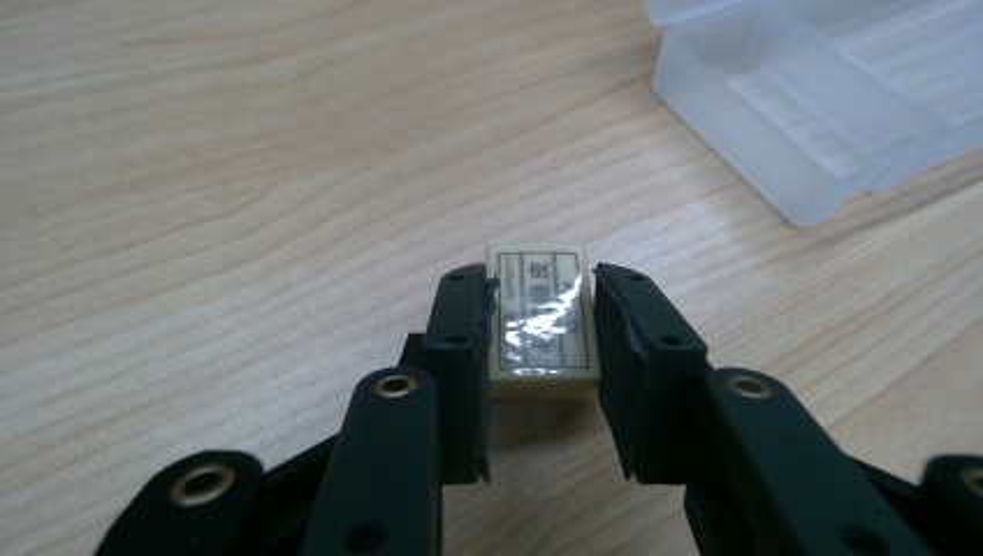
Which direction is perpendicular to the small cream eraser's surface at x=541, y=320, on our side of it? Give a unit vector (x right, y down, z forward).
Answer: x=0.02, y=-0.52, z=-0.85
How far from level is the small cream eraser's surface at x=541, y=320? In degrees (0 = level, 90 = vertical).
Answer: 1°
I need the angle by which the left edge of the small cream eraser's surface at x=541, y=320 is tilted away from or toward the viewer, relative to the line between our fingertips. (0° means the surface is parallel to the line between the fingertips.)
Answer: Toward by 1°
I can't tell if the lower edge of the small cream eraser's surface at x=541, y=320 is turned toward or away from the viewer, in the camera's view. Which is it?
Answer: Toward
